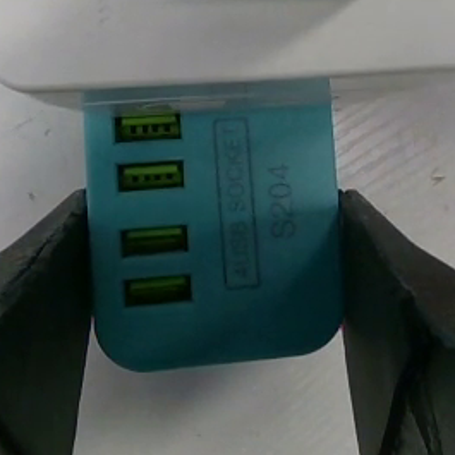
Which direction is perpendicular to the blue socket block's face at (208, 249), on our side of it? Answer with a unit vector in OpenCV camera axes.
x=0.07, y=0.10, z=-0.99
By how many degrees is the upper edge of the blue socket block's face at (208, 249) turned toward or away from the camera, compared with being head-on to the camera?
8° toward
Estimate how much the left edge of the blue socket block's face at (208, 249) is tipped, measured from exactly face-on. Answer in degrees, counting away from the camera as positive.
-2
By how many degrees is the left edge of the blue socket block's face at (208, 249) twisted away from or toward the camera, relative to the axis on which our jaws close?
6° toward
